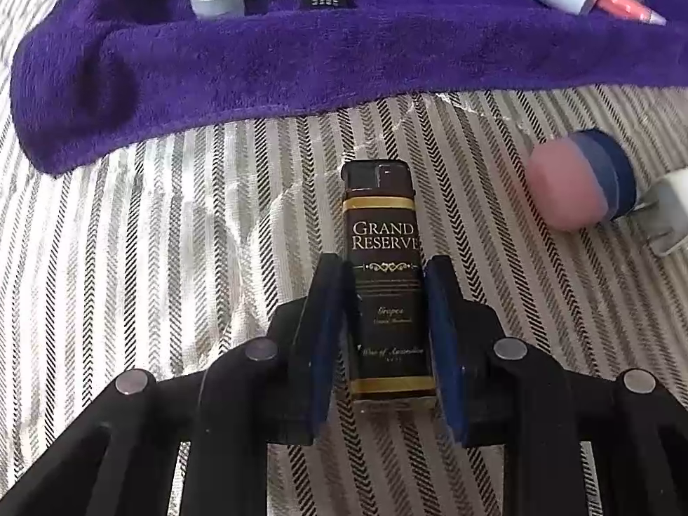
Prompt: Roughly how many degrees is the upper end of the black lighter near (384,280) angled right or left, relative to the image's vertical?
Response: 4° left

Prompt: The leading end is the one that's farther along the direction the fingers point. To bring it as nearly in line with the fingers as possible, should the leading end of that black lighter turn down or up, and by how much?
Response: turn it 41° down

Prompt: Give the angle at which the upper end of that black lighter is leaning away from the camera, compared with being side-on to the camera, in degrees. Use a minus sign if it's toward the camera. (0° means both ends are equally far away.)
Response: 19

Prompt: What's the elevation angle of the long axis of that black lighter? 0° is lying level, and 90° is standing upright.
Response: 0°

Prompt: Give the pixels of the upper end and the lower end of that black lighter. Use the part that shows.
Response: (376,159) and (393,400)

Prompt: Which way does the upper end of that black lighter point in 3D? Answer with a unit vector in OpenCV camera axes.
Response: [-0.02, -0.94, 0.35]

